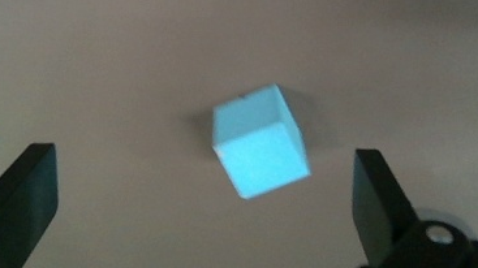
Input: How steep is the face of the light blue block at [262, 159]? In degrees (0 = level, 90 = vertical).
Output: 4 degrees
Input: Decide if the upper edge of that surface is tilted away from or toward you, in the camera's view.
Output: toward
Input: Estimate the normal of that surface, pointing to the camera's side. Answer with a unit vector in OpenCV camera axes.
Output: (0.04, 0.60, -0.80)
